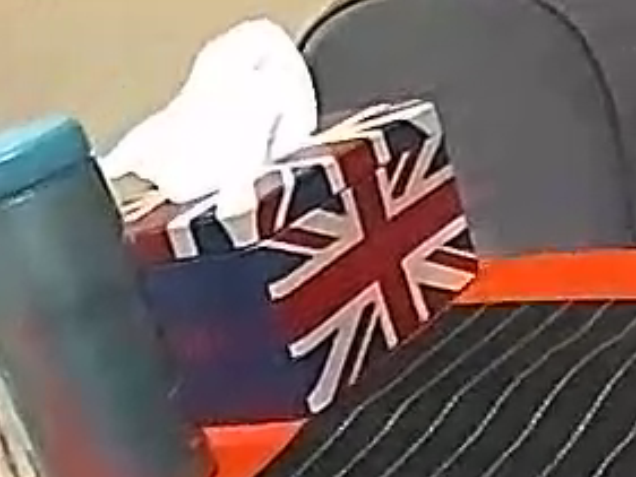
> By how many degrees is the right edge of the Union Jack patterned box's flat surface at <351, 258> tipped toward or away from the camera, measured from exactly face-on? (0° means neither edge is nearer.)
Away from the camera by 57 degrees
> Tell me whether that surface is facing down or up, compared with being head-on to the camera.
Up
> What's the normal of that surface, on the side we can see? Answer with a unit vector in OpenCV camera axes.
x=0.82, y=-0.11, z=-0.56
